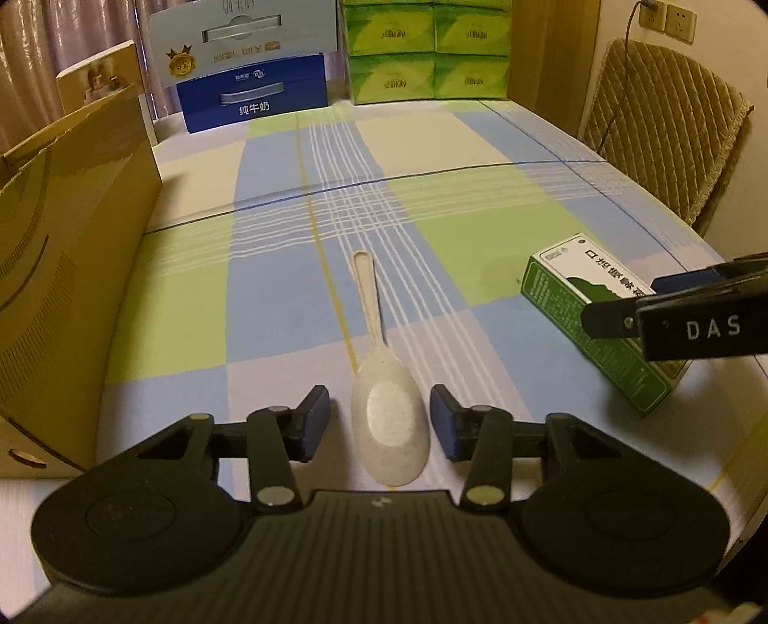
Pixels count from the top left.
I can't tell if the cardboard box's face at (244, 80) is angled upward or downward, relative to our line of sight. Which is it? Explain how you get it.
Normal (right, down, forward): [0.23, 0.71, -0.67]
Result: downward
